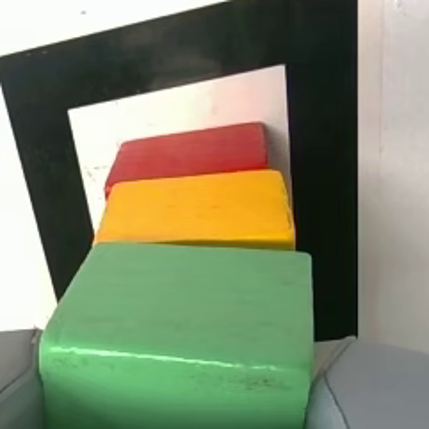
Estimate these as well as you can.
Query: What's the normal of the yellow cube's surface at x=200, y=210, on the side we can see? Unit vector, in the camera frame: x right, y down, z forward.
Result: (-0.07, -0.92, -0.39)
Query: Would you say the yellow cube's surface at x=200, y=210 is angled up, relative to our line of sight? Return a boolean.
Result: true
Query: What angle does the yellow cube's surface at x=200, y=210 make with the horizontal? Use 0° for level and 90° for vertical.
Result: 88 deg
